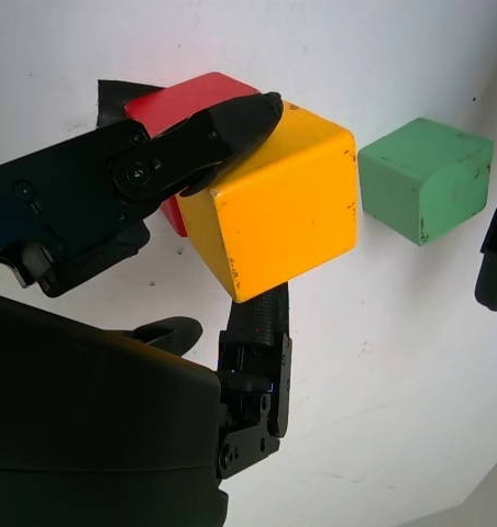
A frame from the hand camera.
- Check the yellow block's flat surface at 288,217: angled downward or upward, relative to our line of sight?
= Down.
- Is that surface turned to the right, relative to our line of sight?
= Yes.
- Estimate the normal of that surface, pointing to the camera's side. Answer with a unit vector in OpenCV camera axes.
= [0.48, 0.50, -0.72]
